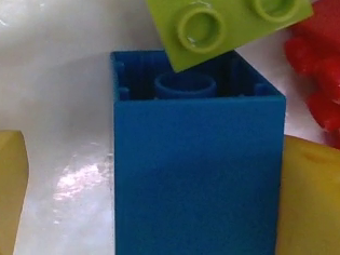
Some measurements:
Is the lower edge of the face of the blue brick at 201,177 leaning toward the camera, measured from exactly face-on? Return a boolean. false
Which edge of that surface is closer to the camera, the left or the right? the left edge
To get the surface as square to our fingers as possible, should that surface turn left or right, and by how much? turn it left by 4°
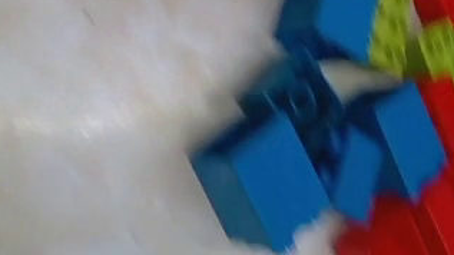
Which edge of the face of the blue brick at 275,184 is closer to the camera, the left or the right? the left edge
